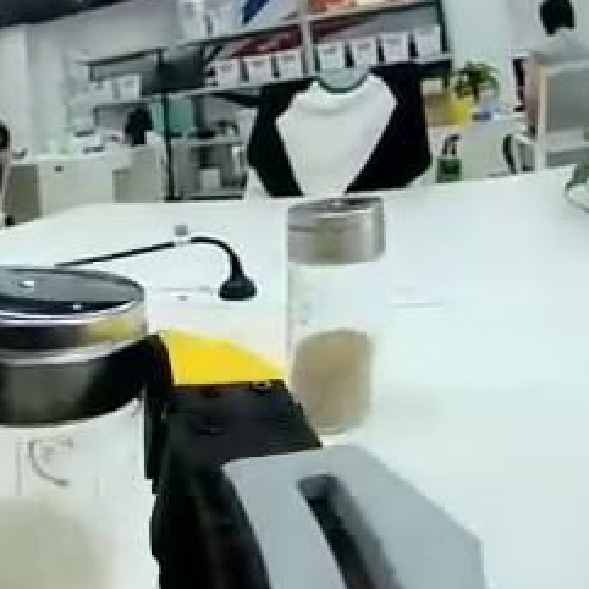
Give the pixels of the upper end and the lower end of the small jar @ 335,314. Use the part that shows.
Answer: 334,197 and 326,431
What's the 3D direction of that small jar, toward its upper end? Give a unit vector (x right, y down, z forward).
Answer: x=-0.04, y=-0.94, z=-0.34
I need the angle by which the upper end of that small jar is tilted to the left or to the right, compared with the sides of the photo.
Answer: 2° to the right
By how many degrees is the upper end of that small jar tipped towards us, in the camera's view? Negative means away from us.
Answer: 23
